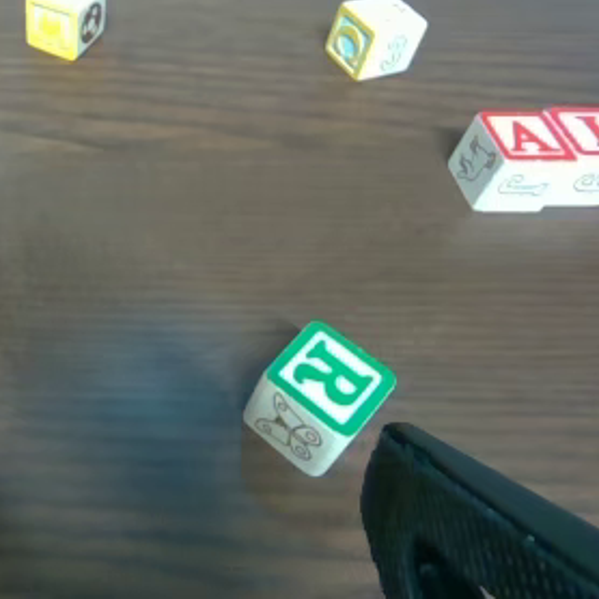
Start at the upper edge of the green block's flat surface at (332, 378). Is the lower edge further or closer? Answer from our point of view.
Closer.
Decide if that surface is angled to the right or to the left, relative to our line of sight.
To the right.
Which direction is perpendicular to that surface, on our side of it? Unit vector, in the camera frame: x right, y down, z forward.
[0.26, -0.56, -0.79]
